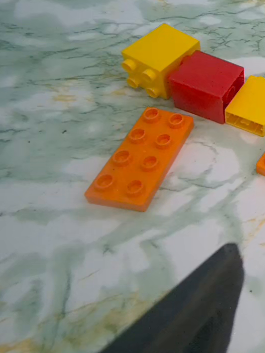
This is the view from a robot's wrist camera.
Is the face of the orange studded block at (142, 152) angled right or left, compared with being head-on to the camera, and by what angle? Left by 15 degrees.
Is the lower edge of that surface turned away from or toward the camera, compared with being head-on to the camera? Toward the camera.
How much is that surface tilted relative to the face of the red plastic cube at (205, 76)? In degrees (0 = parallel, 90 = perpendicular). 0 degrees.
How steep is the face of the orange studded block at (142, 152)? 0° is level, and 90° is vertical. 2 degrees.
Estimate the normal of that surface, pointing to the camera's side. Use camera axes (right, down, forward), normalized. x=-0.23, y=-0.50, z=-0.84
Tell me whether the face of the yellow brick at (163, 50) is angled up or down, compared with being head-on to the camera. Up.
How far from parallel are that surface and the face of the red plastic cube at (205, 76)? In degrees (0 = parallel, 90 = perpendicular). 1 degree.
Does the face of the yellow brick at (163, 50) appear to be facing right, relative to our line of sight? No.
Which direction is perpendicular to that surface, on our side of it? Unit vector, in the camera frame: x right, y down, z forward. x=-0.23, y=-0.52, z=-0.82
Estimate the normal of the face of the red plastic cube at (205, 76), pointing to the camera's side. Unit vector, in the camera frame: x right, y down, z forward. x=-0.24, y=-0.50, z=-0.83
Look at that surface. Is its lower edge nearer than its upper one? Yes.
